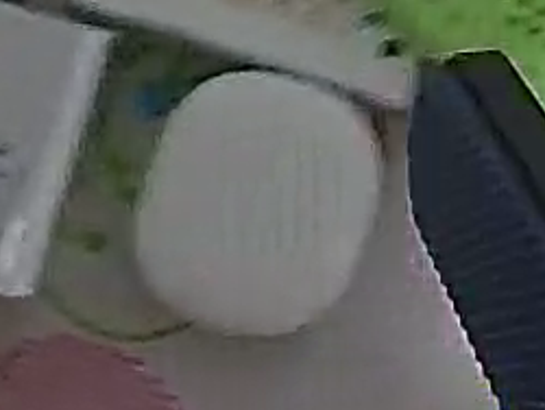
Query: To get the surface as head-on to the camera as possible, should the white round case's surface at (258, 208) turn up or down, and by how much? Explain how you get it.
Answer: Normal (right, down, forward): x=0.09, y=-0.05, z=-0.99
Result: turn it down by 3°
